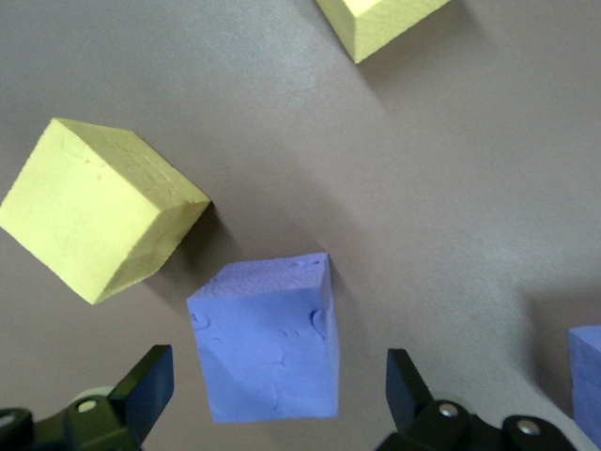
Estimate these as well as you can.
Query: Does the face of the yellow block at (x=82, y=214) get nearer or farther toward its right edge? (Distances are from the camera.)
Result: nearer
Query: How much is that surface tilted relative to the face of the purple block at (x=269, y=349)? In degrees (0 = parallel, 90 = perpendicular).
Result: 1°
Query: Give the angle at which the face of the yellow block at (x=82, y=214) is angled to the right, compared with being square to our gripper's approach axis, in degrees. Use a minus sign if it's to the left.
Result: -7
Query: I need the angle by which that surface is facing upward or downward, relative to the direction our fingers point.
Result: 3° downward
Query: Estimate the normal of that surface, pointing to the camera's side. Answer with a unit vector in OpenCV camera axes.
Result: (-0.13, 0.13, -0.98)
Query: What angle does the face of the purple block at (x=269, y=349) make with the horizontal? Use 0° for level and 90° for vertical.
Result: 1°
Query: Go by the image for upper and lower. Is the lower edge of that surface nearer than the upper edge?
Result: no
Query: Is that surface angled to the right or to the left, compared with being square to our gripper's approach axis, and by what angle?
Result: 6° to the left
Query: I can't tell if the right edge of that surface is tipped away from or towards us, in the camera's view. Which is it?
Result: towards us
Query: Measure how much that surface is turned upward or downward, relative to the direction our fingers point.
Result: 4° downward
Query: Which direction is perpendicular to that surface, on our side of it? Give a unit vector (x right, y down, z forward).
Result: (-0.12, 0.14, -0.98)
